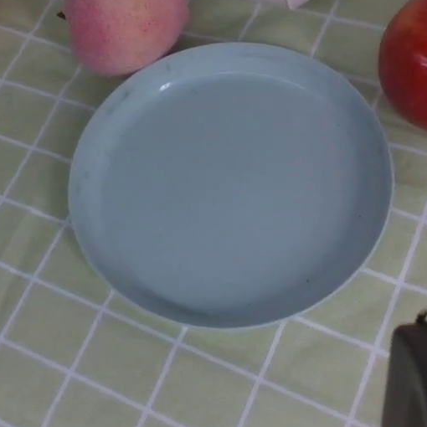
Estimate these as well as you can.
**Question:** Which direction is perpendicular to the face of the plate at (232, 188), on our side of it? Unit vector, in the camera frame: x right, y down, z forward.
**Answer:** [-0.12, -0.42, -0.90]

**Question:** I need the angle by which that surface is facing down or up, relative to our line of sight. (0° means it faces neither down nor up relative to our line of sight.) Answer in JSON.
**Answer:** {"direction": "up", "degrees": 27}

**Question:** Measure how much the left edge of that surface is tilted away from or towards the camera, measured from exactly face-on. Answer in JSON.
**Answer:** {"direction": "away", "degrees": 7}

